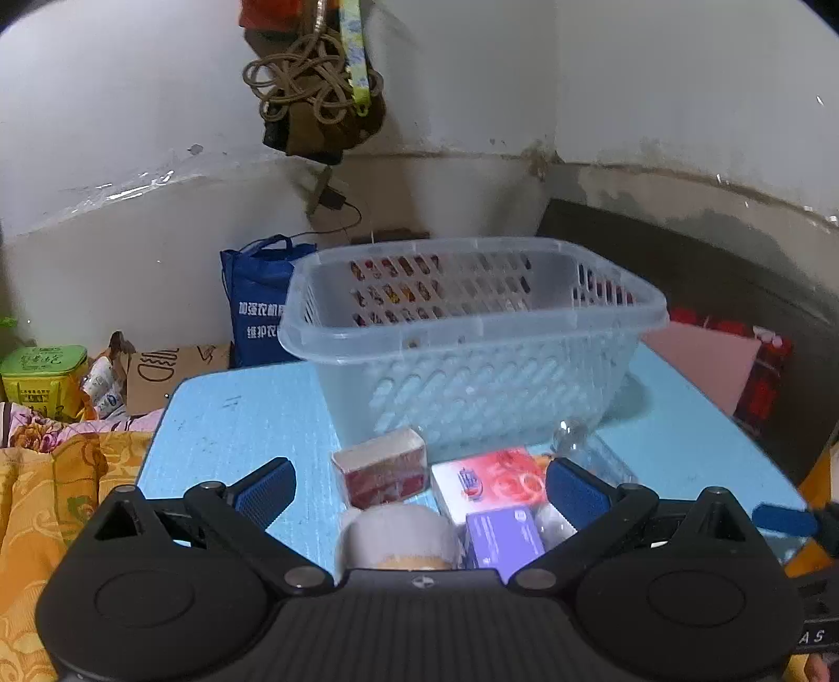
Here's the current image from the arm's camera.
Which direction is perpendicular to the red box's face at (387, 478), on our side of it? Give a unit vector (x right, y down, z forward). [0.45, 0.29, -0.85]
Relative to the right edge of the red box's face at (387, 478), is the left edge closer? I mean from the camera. yep
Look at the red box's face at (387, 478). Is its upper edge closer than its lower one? yep
